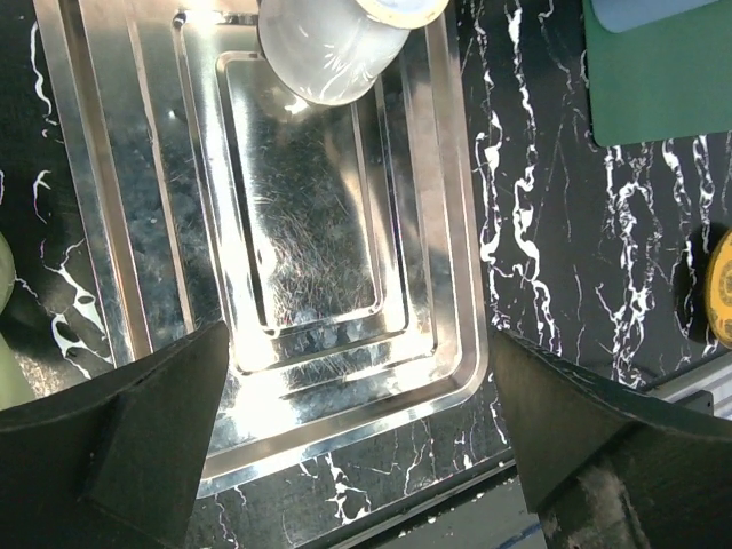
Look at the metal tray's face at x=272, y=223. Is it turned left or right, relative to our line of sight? Right.
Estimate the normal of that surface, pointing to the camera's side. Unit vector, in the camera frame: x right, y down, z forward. (0.44, 0.06, -0.90)
